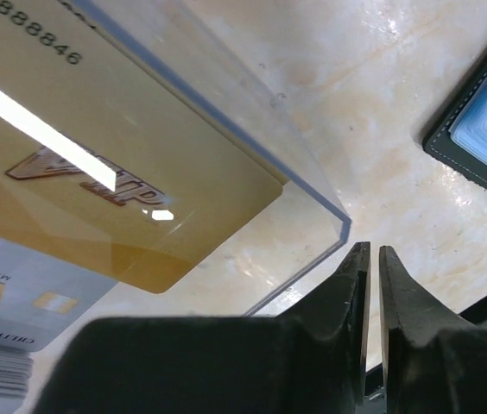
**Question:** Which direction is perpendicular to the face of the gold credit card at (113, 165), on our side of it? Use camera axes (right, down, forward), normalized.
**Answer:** [0.17, 0.58, -0.80]

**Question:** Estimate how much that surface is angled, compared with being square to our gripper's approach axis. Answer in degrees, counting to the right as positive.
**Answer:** 25

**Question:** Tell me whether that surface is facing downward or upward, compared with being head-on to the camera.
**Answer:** Down.

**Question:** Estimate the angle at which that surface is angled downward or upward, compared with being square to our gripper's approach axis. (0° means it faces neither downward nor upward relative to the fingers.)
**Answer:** 10 degrees up.

